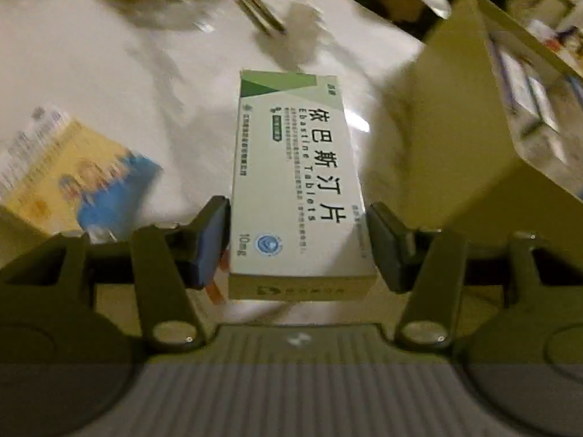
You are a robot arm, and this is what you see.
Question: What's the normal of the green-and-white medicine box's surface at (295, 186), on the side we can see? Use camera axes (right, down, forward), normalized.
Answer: [0.07, -0.56, -0.82]

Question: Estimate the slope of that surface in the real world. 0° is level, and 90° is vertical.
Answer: 22 degrees

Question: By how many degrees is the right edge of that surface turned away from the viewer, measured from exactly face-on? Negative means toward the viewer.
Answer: 6

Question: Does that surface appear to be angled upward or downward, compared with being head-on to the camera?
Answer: Upward

